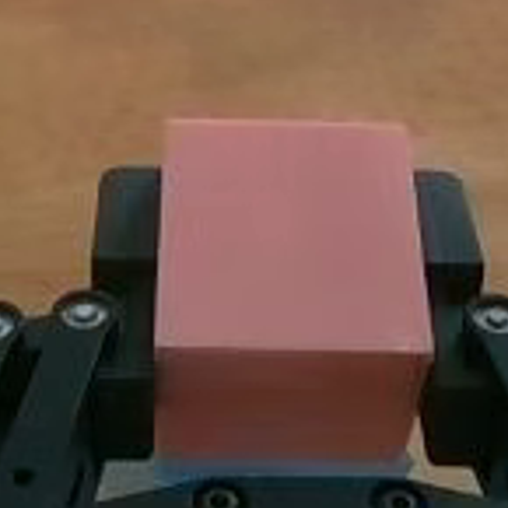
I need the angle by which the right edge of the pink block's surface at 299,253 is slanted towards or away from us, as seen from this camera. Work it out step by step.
Normal (right, down, forward): (0.05, -0.62, -0.78)
Result: Away by 6 deg.
